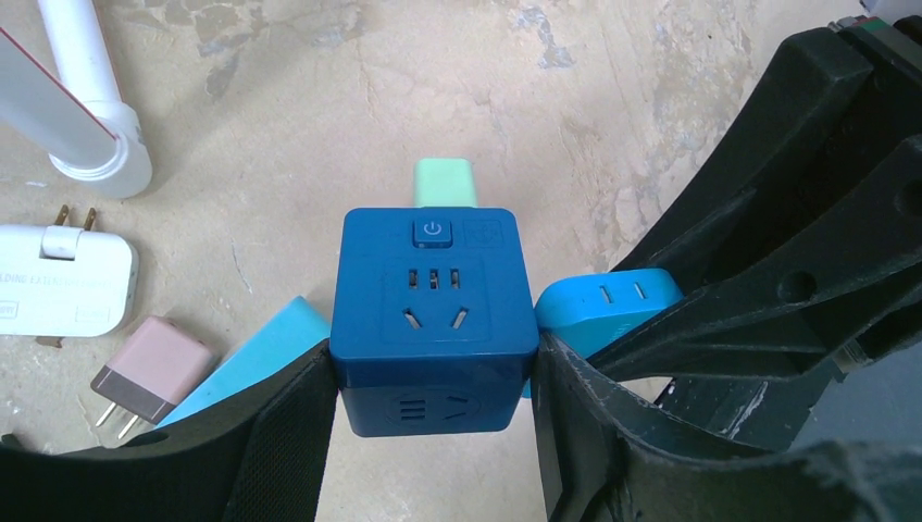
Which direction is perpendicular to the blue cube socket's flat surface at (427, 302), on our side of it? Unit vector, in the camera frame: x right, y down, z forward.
(0.06, -0.64, -0.77)
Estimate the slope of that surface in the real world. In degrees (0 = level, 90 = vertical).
33 degrees
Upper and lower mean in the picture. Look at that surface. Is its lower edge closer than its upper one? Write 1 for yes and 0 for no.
1
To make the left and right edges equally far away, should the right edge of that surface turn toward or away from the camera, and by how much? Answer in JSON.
{"turn": "none", "degrees": 0}
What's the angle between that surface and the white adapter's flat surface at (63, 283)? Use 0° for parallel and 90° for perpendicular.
36 degrees
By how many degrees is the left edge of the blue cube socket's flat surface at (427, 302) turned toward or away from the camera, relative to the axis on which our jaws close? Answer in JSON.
{"direction": "toward", "degrees": 3}
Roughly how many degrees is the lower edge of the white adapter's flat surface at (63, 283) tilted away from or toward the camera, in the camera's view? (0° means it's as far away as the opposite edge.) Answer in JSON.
{"direction": "toward", "degrees": 5}
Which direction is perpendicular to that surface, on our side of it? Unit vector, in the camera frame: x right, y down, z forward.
(0.39, -0.13, -0.91)
